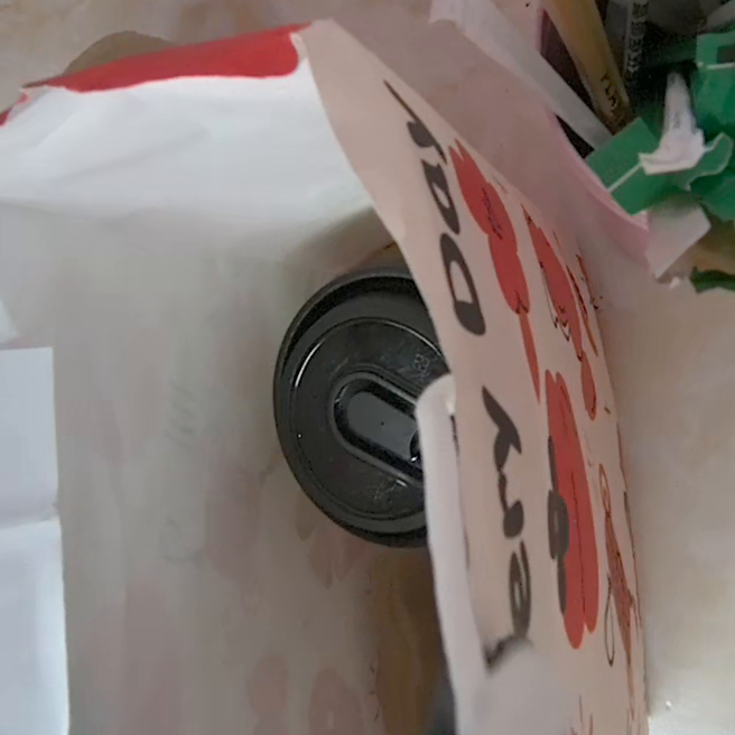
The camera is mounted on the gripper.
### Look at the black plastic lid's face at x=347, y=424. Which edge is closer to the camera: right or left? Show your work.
Normal (right, down, forward): [-0.30, 0.09, -0.95]
Result: Right

